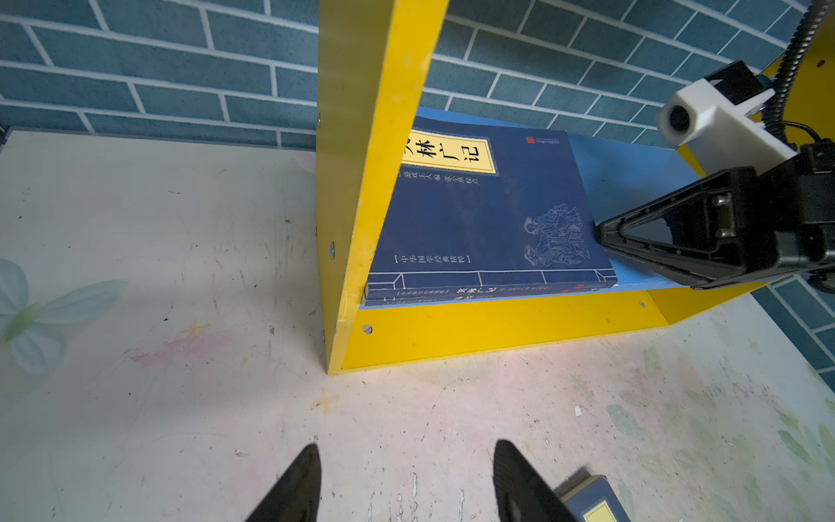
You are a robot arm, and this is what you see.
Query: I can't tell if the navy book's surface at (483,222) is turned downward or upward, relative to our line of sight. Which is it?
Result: Up.
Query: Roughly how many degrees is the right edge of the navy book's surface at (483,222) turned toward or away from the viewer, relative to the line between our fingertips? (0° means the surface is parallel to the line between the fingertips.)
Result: Away by 15 deg.
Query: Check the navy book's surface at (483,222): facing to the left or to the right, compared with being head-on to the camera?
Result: Right.
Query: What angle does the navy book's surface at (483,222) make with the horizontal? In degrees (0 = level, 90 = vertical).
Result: 8 deg.
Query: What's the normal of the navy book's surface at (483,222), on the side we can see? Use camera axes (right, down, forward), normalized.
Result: x=0.30, y=-0.46, z=-0.84
